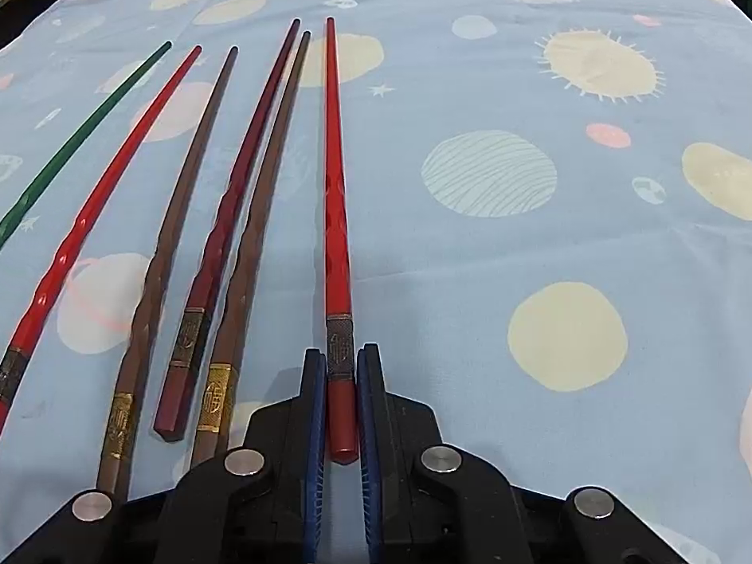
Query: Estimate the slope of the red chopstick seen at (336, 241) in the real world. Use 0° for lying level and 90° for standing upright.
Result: 2°.
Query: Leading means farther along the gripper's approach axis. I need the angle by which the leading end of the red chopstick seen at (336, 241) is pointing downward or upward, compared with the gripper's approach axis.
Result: Up by 33°.
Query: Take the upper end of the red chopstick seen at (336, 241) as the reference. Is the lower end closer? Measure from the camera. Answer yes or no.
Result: Yes.
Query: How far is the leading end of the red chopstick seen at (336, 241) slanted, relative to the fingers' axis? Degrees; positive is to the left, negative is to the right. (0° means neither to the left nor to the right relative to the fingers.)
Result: 2
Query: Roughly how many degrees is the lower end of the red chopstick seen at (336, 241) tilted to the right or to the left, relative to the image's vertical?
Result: Right by 2°.
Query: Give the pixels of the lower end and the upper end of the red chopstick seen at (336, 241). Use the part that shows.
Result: (343, 464) and (330, 17)
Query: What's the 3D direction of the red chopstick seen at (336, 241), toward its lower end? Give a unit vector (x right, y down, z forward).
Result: x=0.07, y=0.79, z=-0.61
